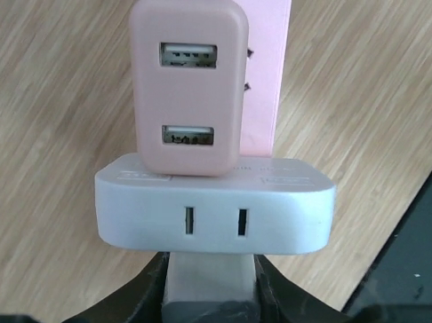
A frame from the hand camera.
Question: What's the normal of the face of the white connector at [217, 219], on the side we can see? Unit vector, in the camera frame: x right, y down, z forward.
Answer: (0.00, 0.16, -0.99)

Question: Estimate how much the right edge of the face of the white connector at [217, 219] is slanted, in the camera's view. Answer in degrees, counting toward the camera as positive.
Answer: 0

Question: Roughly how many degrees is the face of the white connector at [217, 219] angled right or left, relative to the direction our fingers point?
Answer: 0°

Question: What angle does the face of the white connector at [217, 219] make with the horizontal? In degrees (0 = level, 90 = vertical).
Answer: 14°

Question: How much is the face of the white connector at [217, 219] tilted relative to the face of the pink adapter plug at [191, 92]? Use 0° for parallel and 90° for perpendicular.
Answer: 10°

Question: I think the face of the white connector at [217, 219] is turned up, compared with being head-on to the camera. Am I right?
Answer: no

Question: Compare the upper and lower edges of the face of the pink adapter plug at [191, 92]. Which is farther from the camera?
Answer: lower

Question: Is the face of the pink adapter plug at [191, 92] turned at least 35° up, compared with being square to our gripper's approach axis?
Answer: no

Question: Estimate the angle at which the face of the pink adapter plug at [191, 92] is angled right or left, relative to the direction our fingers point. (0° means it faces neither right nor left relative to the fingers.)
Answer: 2° left

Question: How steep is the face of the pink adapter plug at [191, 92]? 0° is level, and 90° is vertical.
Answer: 22°

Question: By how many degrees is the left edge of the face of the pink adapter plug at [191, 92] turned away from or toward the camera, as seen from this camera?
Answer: 5° away

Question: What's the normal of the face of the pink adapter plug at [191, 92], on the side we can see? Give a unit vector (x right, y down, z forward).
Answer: (-0.02, 0.33, -0.94)

